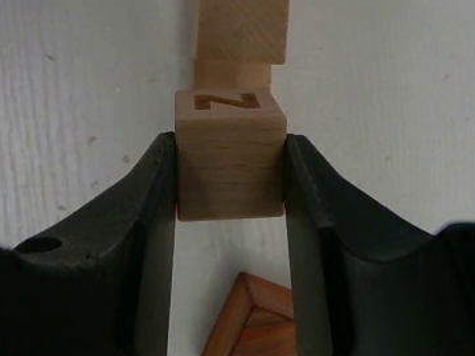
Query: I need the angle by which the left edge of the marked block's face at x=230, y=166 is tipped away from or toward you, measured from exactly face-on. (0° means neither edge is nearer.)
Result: toward by 4 degrees
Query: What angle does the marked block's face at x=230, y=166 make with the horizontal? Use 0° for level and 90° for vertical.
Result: 4 degrees
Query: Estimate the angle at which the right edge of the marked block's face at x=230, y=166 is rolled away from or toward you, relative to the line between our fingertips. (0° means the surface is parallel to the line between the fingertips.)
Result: away by 5 degrees
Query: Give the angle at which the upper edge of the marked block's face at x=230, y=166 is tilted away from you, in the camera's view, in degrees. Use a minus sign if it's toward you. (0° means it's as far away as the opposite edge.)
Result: -17
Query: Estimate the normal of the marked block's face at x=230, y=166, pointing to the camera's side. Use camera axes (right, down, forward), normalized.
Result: (0.09, 0.31, -0.95)
